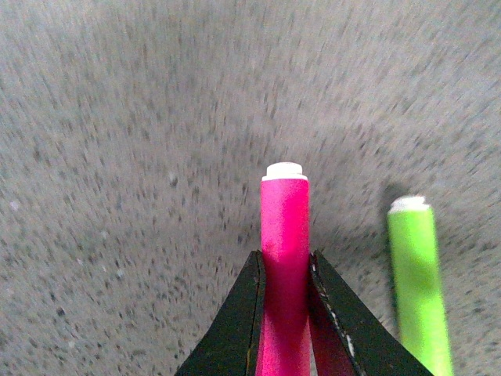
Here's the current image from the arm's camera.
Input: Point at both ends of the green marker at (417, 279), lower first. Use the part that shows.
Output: (430, 375) and (406, 196)
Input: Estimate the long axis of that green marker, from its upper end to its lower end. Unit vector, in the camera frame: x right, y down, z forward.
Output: (0.02, 0.97, -0.25)
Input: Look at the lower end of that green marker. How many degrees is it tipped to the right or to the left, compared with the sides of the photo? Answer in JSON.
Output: {"direction": "right", "degrees": 8}
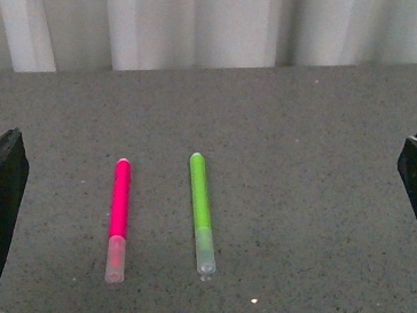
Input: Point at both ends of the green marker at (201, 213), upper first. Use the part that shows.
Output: (196, 152) and (207, 279)
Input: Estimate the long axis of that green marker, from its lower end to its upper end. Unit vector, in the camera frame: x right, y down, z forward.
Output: (-0.08, -0.72, 0.69)
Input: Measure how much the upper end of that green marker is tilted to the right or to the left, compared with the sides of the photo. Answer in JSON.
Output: {"direction": "left", "degrees": 5}
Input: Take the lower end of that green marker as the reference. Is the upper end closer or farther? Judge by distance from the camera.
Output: farther
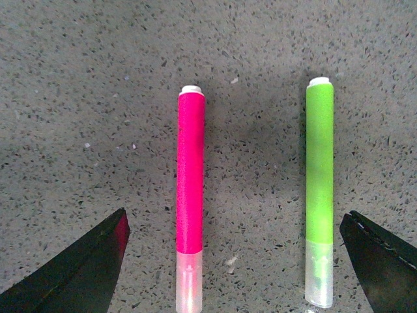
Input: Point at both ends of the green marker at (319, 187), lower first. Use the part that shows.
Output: (319, 307) and (319, 77)
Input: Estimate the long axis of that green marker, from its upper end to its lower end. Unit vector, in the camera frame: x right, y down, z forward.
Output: (-0.02, 1.00, -0.07)
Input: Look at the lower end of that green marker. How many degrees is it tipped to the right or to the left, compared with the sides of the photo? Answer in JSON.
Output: {"direction": "none", "degrees": 0}
